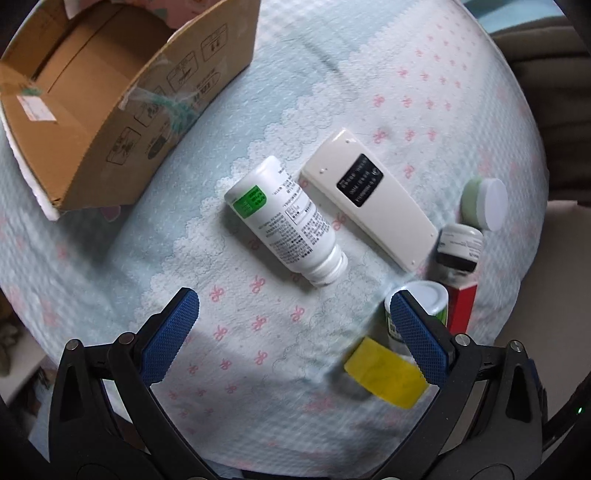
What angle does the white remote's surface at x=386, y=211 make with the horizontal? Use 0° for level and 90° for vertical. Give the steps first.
Normal (right, down, forward): [0.23, 0.20, -0.95]
Up: [0.20, 0.17, -0.97]
Result: 2 degrees
